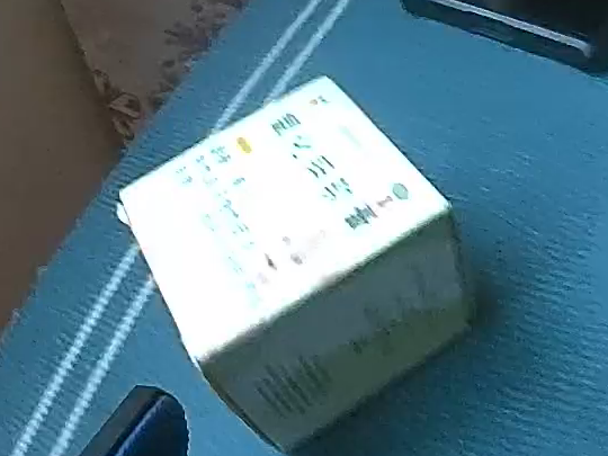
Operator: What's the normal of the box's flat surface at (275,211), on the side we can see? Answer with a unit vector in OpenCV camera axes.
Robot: x=-0.25, y=-0.54, z=-0.80
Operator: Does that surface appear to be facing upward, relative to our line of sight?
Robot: yes
